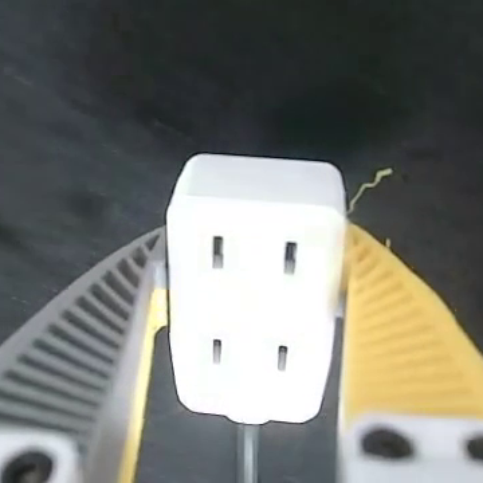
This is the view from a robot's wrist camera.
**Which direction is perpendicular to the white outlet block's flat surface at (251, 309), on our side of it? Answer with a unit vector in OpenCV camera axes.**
[-0.10, 0.53, -0.84]

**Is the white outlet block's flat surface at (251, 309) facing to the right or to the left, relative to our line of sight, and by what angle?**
Left by 6°

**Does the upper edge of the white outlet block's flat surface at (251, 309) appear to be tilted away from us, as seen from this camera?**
Nope

